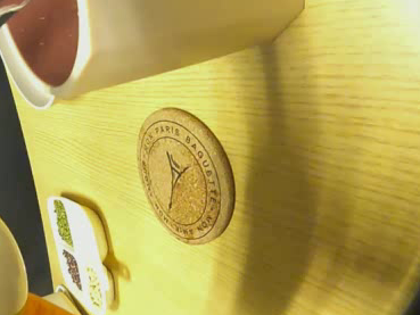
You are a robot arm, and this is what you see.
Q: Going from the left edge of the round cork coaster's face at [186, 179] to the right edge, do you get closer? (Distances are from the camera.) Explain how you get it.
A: Normal (right, down, forward): (-0.67, 0.33, -0.67)
Result: yes
